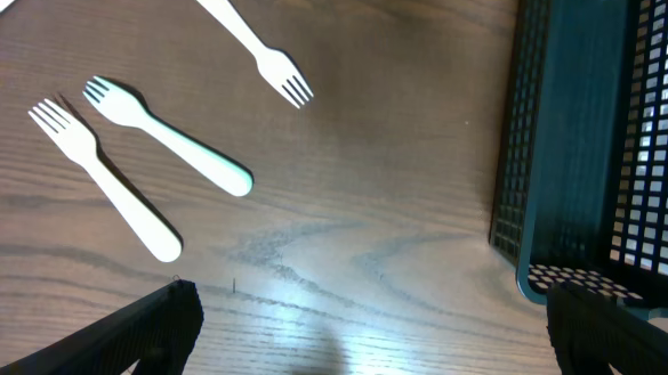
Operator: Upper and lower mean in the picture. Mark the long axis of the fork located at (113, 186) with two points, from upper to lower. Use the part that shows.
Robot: (39, 102) and (175, 259)
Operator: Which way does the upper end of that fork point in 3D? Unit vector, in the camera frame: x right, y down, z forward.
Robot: [-0.64, -0.77, -0.02]
